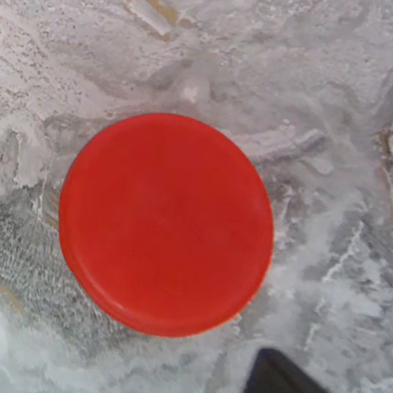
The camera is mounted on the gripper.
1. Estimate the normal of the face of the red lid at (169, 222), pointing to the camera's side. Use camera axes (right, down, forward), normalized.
[0.14, -0.09, -0.99]
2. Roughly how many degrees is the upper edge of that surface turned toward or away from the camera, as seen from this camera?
3 degrees away from the camera
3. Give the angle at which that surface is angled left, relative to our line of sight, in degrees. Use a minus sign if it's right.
-5
